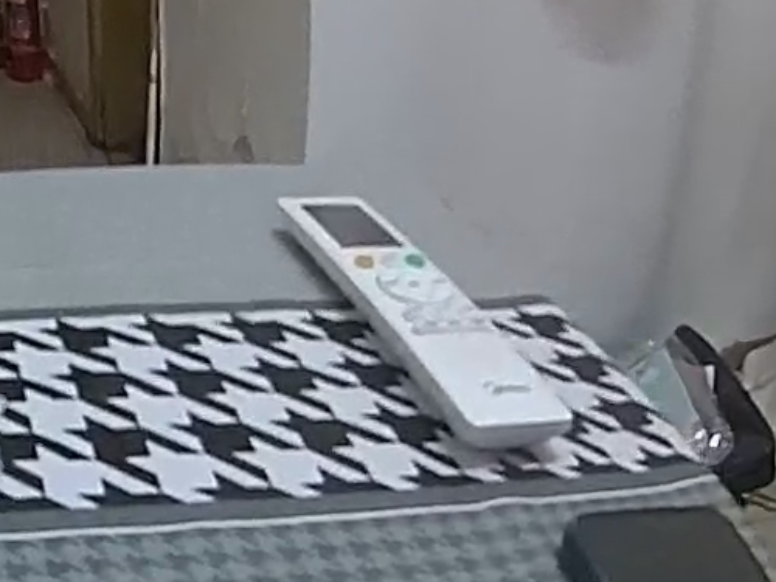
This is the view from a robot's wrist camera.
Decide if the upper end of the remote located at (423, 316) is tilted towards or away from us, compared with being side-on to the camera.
Away
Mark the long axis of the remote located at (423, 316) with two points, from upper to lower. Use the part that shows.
(295, 183) and (540, 459)
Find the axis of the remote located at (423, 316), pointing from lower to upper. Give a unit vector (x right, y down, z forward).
(-0.45, -0.45, 0.77)
